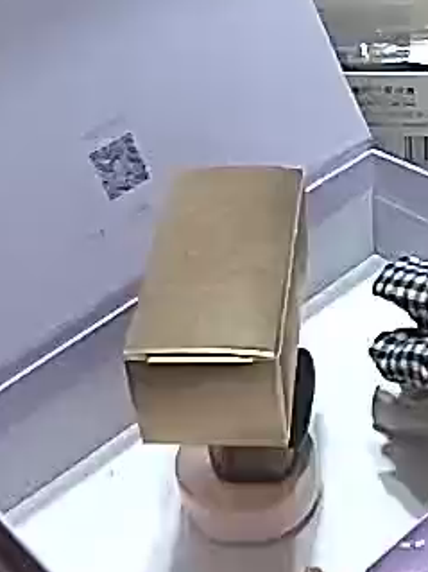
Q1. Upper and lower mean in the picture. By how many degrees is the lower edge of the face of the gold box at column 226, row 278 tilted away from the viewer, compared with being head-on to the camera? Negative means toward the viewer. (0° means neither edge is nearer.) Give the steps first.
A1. Normal (right, down, forward): [-0.10, -0.79, -0.60]
Result: -53

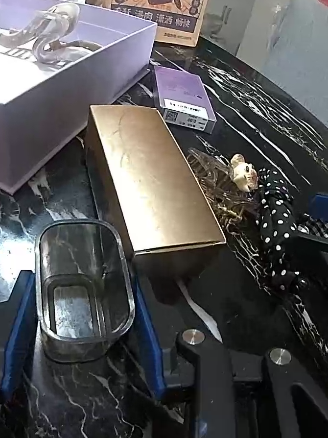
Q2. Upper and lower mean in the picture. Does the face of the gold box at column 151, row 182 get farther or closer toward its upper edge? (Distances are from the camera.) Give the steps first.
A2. Normal (right, down, forward): [0.30, -0.59, -0.75]
Result: Farther

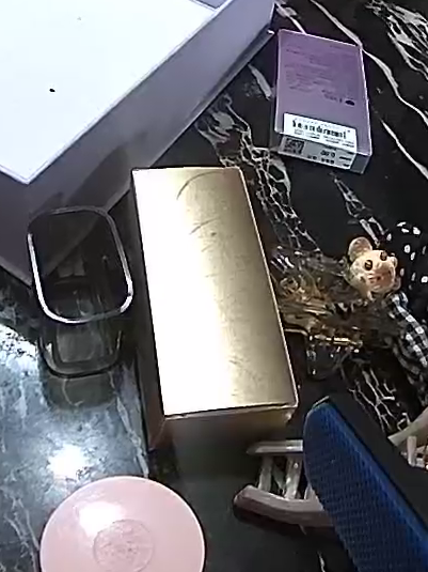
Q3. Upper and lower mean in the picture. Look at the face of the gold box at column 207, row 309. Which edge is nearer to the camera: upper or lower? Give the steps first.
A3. Normal (right, down, forward): [0.20, -0.52, -0.83]
Result: Lower

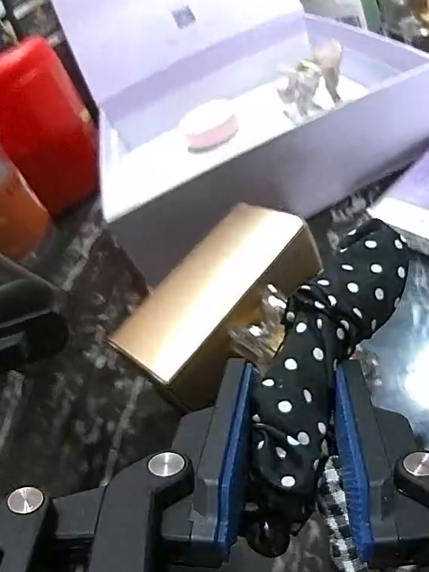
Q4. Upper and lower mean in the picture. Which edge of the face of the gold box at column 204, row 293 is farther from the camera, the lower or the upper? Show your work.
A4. Normal (right, down, forward): [-0.38, -0.63, -0.68]
Result: Upper

